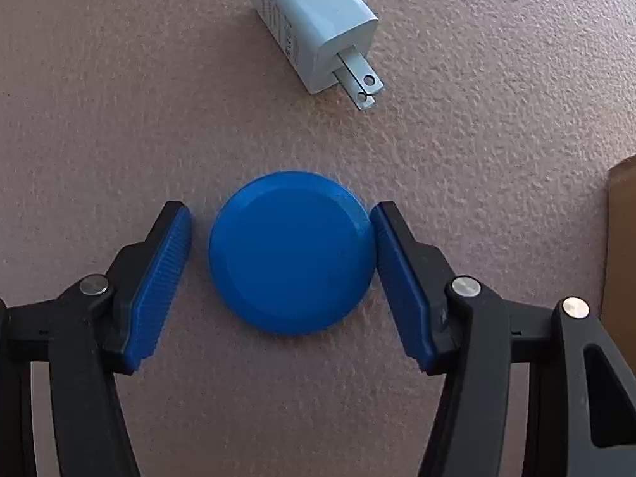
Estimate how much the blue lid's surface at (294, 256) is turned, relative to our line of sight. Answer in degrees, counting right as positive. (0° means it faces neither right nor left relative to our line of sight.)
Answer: 1
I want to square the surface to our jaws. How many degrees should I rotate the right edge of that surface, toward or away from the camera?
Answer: Turn it 2° away from the camera.
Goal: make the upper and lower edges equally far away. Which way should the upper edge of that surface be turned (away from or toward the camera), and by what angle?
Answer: Turn it 3° away from the camera.
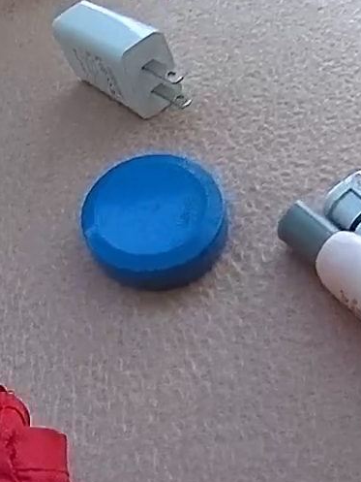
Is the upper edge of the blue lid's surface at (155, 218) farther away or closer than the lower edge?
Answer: Farther away.
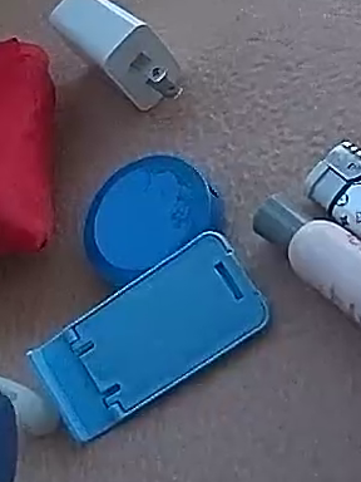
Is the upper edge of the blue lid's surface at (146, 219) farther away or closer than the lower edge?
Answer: Farther away.
